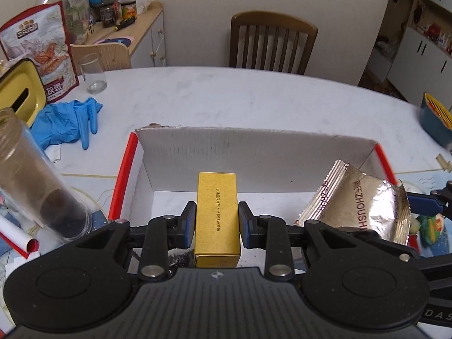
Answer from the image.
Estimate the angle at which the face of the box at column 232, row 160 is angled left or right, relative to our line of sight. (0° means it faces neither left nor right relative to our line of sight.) 5 deg right
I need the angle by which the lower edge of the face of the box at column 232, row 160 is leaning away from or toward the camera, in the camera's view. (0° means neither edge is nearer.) 48 deg away from the camera
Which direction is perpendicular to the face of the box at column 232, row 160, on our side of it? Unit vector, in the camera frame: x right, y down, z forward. (0.04, 0.76, -0.64)
